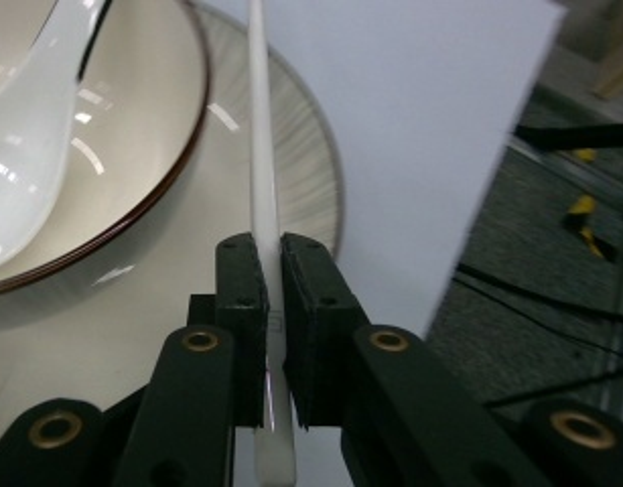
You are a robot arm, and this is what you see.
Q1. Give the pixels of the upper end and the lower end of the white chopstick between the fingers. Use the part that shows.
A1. column 251, row 0 and column 283, row 486

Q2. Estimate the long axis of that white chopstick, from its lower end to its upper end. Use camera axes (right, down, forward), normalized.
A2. [-0.10, -0.88, 0.46]

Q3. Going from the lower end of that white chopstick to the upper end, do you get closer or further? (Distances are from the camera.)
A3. Further.

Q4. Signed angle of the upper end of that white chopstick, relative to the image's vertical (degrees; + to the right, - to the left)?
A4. -4

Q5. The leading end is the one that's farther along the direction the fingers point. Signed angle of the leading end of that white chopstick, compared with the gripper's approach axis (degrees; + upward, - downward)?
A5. 44

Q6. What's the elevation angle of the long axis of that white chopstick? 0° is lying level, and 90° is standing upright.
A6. 3°.

